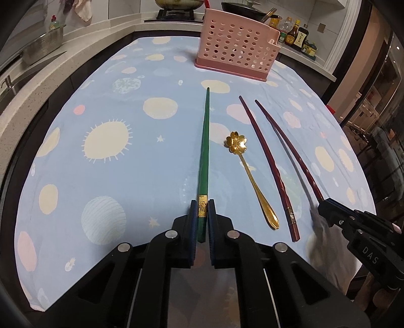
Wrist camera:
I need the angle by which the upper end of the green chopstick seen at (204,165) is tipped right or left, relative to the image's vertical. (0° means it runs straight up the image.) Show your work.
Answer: Ends: upper (207,87); lower (200,242)
Result: Right by 3 degrees.
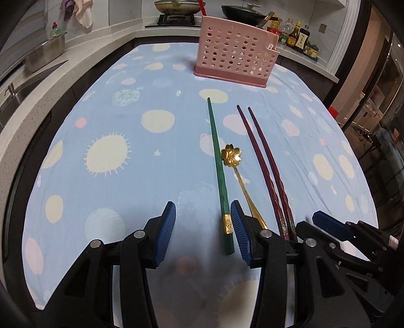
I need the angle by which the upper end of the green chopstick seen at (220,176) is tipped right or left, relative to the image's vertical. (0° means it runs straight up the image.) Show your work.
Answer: Ends: upper (207,97); lower (230,254)
Result: Left by 8 degrees.
